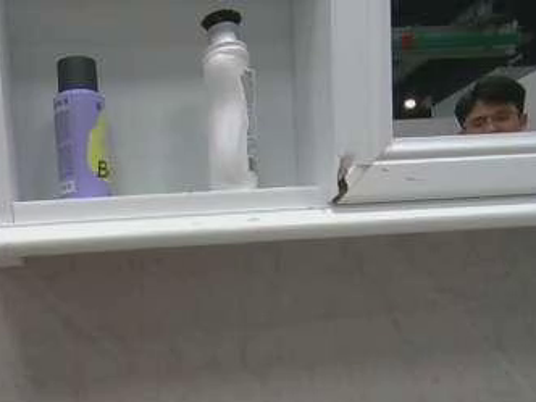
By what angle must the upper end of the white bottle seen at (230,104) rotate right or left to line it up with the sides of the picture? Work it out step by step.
Ends: upper (222,9); lower (236,189)
Result: Turn it 4° right.
